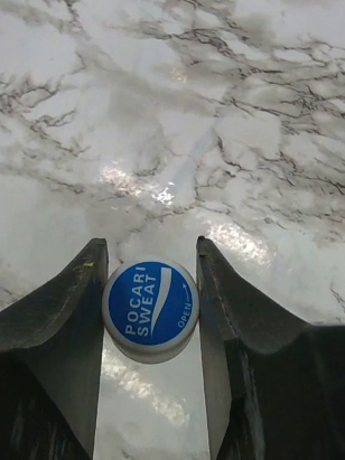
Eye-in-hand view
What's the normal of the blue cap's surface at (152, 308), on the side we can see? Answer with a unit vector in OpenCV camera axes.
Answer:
(0.07, -0.38, -0.92)
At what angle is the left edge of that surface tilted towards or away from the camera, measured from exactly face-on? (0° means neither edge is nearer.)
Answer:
towards by 2°
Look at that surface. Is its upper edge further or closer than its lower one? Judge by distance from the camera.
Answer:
further
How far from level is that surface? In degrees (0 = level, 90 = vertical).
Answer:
21°
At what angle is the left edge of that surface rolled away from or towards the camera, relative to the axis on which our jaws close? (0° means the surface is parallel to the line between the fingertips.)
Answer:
towards by 4°
